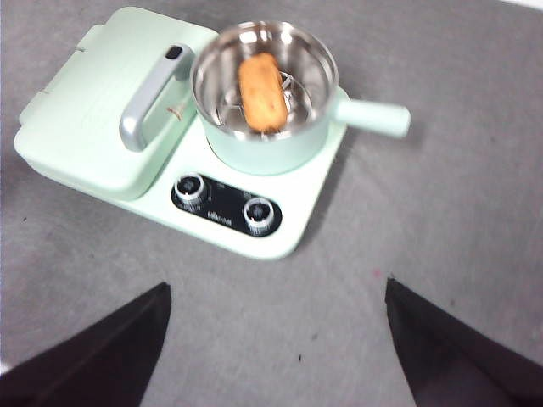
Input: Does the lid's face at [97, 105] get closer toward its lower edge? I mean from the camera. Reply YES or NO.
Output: YES
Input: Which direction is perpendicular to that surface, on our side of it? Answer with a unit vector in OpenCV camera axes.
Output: [-0.03, -0.38, -0.92]
